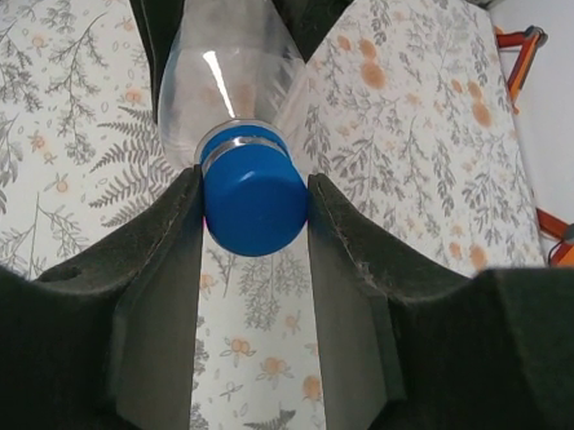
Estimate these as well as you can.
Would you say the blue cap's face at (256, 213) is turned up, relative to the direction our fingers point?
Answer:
yep
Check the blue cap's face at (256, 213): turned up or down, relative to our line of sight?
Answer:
down
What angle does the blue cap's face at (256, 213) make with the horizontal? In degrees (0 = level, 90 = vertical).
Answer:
56°
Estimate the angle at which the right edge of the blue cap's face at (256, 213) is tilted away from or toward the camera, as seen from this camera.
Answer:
away from the camera by 7°
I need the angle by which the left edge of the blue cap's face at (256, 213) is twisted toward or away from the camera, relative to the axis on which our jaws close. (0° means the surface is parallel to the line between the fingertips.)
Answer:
toward the camera by 7°
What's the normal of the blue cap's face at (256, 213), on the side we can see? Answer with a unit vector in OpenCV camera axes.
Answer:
[0.15, 0.61, -0.78]
